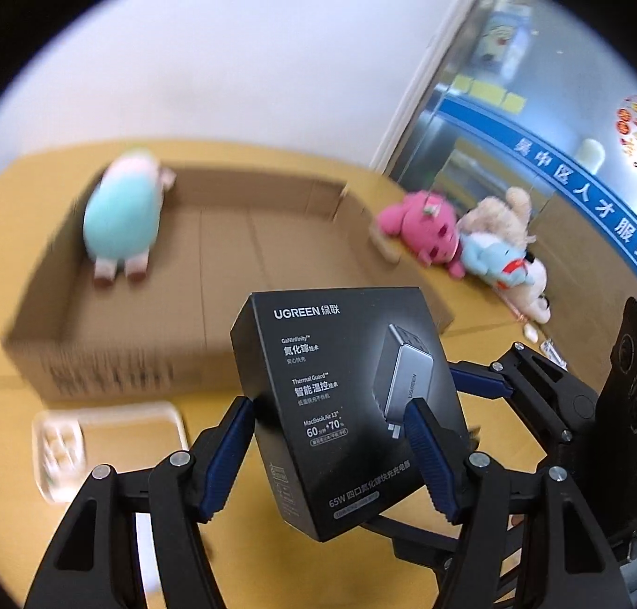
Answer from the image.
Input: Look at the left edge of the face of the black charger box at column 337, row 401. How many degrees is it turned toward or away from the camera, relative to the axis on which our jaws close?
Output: 27° toward
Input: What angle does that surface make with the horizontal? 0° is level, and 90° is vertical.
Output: 19°
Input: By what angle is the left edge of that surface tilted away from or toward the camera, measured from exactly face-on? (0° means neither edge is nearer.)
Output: 30° toward
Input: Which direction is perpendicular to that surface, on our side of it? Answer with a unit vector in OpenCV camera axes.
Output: (0.44, -0.39, -0.81)
